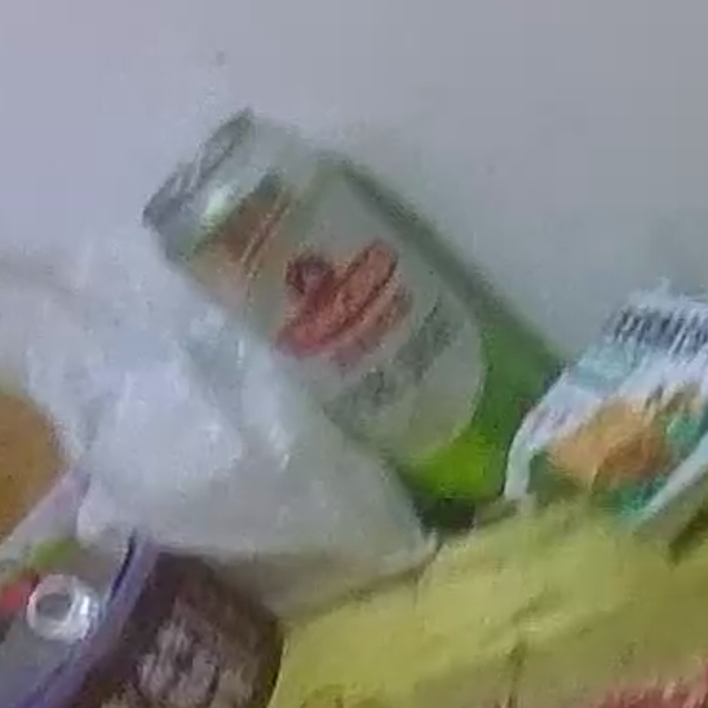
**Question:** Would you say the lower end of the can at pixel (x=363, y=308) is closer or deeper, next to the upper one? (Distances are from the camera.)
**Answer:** deeper

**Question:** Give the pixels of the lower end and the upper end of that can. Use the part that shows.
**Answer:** (x=523, y=475) and (x=199, y=146)

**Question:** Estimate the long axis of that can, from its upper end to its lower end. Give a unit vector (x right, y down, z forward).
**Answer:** [0.67, 0.69, 0.29]

